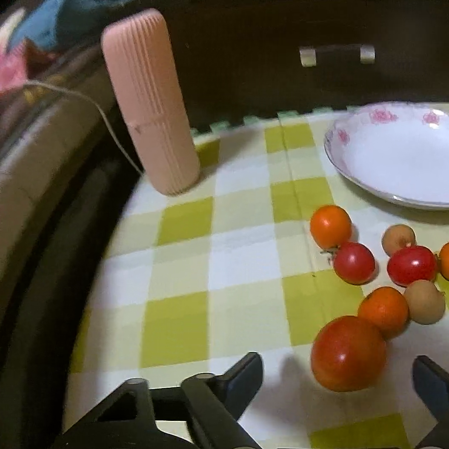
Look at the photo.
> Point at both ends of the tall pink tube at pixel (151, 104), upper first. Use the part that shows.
(127, 17) and (184, 191)
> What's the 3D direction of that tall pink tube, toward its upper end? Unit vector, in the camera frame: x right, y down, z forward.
x=-0.28, y=-0.70, z=-0.66
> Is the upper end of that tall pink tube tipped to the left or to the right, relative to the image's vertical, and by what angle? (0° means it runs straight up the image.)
18° left.
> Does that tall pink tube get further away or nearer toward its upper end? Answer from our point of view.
Nearer.
